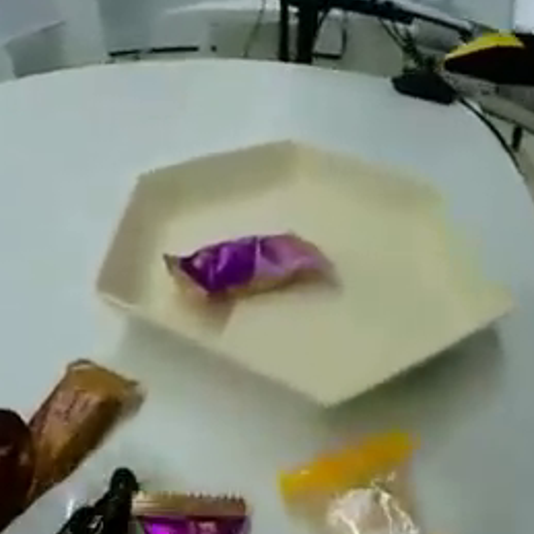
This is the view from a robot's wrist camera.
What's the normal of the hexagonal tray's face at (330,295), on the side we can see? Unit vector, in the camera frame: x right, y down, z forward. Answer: x=0.04, y=-0.77, z=-0.63
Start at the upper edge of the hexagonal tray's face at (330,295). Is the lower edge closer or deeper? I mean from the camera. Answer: Closer
